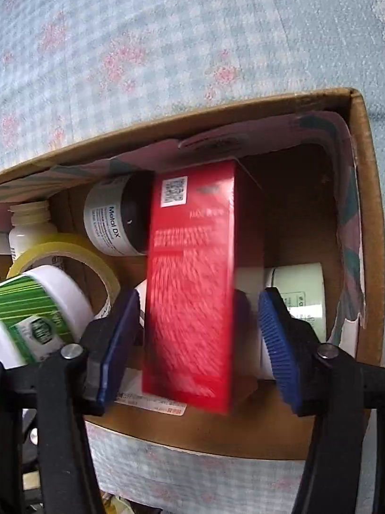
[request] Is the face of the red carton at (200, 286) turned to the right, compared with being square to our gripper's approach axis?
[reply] No.
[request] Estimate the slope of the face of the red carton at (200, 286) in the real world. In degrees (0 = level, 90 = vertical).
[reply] 19 degrees.
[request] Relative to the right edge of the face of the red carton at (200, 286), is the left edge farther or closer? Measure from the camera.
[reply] Farther.
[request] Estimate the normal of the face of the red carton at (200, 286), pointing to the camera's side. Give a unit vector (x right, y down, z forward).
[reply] x=-0.40, y=-0.05, z=-0.92
